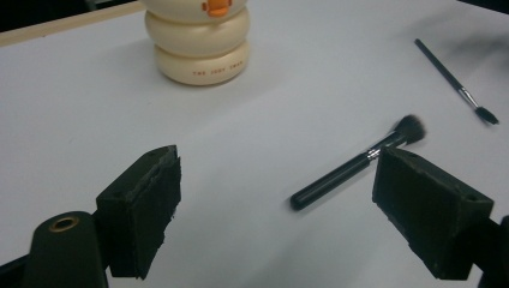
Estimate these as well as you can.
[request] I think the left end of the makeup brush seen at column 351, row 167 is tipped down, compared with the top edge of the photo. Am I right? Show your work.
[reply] Ends: left column 291, row 206; right column 420, row 121
Result: Yes.
